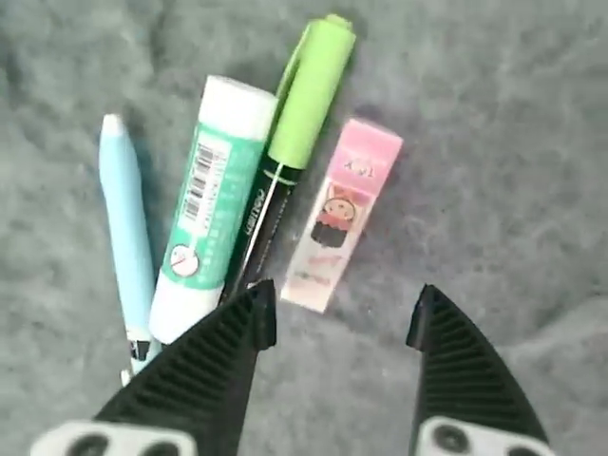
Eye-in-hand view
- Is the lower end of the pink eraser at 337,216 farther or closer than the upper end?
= Farther
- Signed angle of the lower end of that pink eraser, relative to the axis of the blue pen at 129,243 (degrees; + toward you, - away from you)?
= 1
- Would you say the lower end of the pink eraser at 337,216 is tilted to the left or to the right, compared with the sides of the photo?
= To the left
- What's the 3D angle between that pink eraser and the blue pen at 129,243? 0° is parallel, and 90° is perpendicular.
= 17 deg
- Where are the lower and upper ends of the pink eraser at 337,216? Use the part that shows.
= 302,306 and 374,123
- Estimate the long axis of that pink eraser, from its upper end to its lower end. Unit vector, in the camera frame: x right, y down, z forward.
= (-0.33, 0.89, 0.33)
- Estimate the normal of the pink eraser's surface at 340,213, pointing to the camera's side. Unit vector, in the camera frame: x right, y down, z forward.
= (-0.03, 0.34, -0.94)
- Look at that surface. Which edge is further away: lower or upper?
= The lower edge
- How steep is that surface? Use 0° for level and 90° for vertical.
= 1 deg
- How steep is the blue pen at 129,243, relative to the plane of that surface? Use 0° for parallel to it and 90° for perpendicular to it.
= 1 deg
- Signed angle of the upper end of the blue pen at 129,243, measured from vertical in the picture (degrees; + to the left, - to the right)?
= 6
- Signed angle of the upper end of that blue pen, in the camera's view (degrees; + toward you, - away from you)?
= 22
